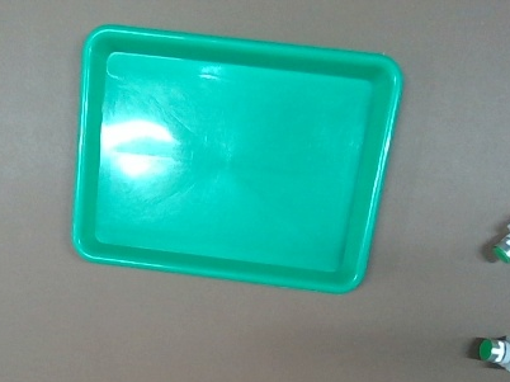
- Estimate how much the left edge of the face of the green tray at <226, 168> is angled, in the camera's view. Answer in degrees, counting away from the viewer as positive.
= 0
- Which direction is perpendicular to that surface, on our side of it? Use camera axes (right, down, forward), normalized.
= [0.05, 0.01, -1.00]
